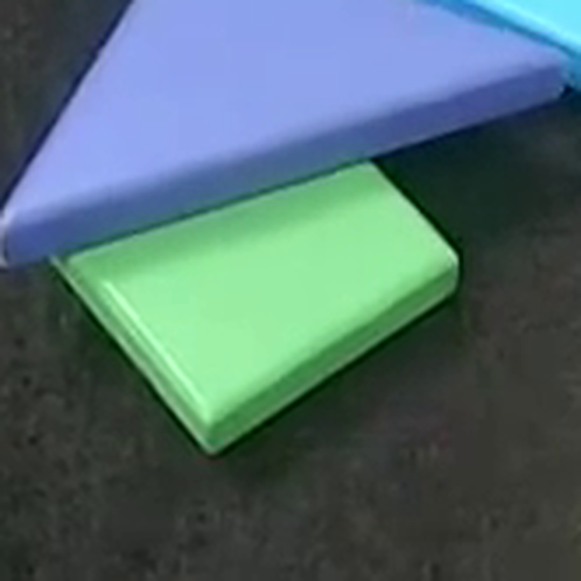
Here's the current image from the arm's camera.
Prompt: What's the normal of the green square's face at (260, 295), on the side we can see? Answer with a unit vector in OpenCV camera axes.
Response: [-0.02, -0.47, -0.88]

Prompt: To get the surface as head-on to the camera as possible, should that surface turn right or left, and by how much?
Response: turn it right by 2°

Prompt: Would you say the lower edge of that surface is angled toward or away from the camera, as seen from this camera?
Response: toward

